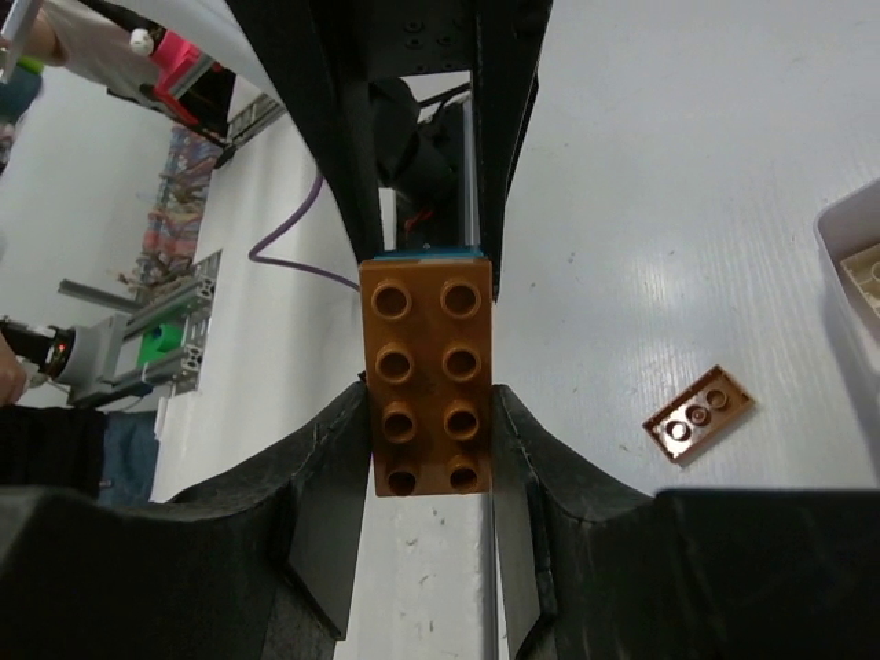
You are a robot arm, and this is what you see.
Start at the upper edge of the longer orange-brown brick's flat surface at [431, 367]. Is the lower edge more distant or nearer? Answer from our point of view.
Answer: more distant
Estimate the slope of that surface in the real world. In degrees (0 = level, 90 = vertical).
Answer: 53°
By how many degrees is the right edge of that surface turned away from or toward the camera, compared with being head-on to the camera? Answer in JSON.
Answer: {"direction": "toward", "degrees": 1}
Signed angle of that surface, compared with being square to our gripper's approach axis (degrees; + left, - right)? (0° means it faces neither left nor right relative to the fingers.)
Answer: -2
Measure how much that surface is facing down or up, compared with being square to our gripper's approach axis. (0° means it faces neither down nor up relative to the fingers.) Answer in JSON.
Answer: {"direction": "up", "degrees": 35}
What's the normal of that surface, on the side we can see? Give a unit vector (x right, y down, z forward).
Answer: [0.00, 0.27, -0.96]
